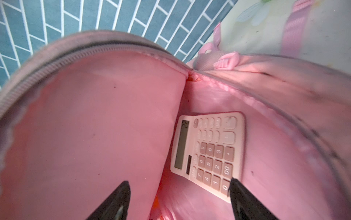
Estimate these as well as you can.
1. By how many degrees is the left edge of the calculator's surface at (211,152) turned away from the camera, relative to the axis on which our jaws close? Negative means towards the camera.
54
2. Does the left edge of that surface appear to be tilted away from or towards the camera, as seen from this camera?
Away
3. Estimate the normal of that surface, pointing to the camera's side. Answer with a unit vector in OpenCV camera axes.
[-0.81, -0.28, -0.51]
